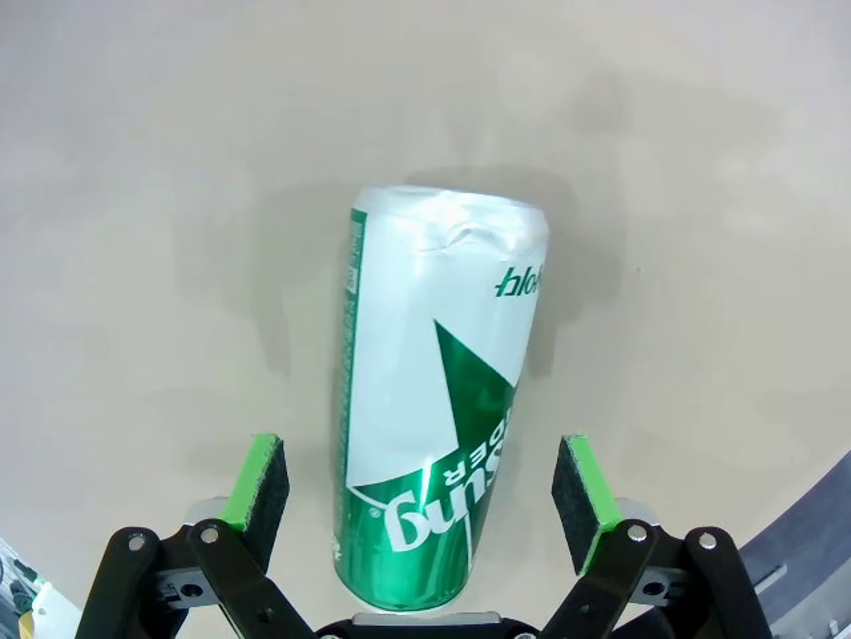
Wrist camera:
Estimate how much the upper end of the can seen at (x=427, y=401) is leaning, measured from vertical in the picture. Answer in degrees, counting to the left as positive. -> -8
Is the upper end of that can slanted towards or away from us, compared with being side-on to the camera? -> Towards us
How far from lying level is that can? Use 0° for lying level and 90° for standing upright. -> 1 degree
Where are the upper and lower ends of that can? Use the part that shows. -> (x=456, y=191) and (x=397, y=611)
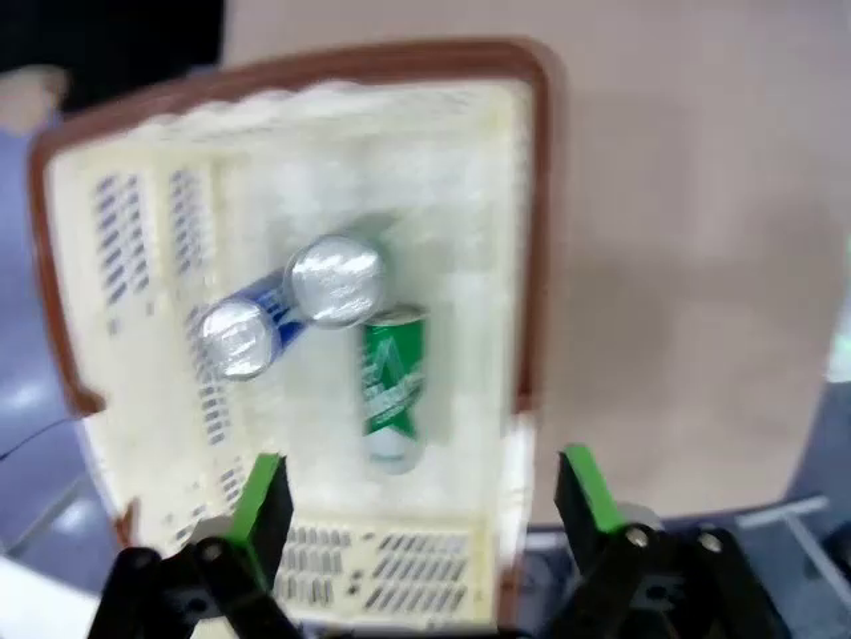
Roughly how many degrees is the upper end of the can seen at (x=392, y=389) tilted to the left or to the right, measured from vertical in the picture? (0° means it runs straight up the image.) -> 2 degrees to the left
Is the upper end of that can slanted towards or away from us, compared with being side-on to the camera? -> Towards us
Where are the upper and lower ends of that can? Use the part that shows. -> (x=390, y=305) and (x=395, y=473)
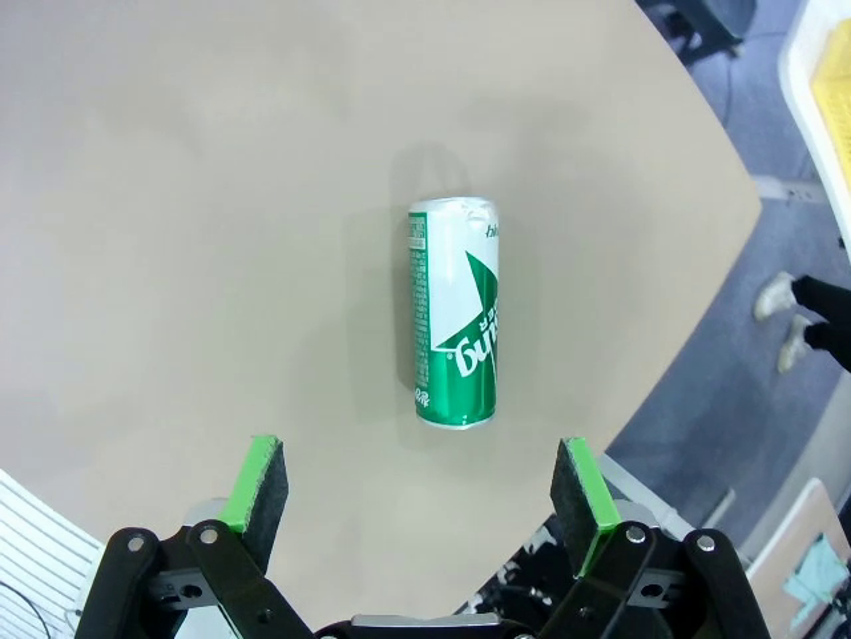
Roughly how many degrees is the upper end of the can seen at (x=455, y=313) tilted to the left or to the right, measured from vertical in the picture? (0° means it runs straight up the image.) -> 3 degrees to the left
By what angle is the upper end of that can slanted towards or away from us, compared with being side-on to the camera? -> 12 degrees towards us
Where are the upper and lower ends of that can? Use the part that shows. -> (x=447, y=197) and (x=461, y=429)
